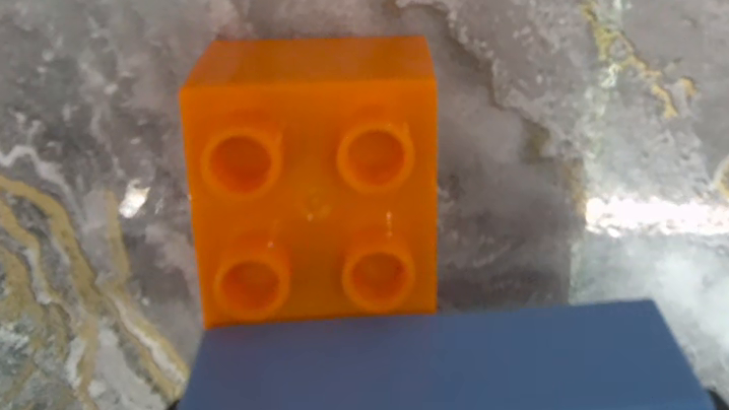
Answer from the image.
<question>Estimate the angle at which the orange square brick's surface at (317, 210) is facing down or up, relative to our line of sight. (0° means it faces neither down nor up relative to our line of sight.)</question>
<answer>Down by 26°</answer>
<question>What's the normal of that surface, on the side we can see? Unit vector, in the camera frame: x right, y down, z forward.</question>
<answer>[0.01, 0.43, -0.91]</answer>
